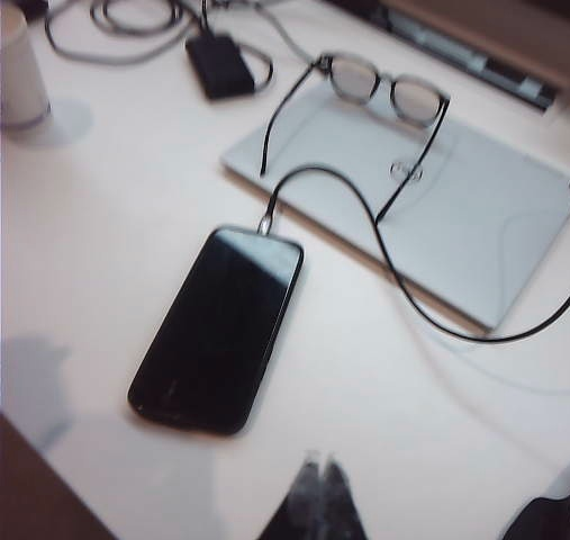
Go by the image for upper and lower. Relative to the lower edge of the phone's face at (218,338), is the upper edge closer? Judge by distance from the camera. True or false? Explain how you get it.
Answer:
Normal (right, down, forward): x=-0.03, y=-0.58, z=-0.81
Result: False.
